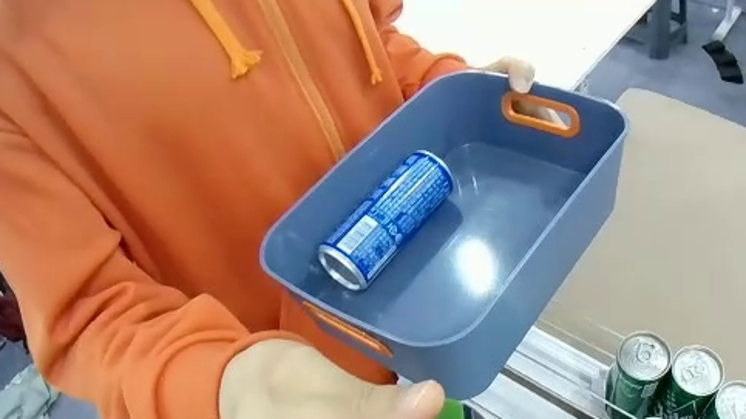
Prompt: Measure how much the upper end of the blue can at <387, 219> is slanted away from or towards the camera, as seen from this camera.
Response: away by 26 degrees

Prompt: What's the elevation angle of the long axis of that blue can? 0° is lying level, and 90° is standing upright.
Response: 1 degree

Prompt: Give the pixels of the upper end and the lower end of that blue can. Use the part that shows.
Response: <443, 162> and <333, 278>

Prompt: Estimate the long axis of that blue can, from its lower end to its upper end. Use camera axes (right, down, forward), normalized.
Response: [0.63, -0.65, 0.43]

